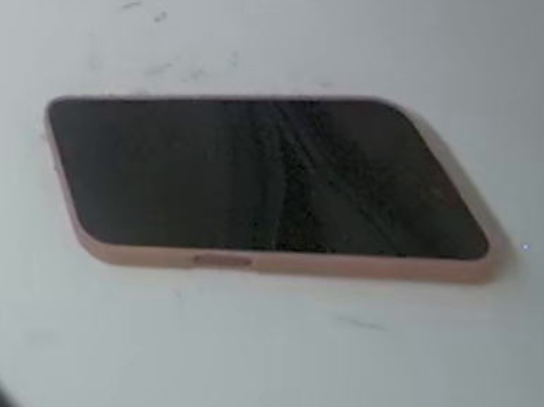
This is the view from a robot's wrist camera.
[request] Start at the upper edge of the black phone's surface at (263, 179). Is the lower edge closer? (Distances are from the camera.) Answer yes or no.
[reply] Yes.
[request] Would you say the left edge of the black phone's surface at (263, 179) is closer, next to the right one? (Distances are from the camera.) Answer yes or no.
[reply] Yes.
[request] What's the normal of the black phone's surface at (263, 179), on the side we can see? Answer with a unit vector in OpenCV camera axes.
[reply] [0.13, -0.60, -0.79]
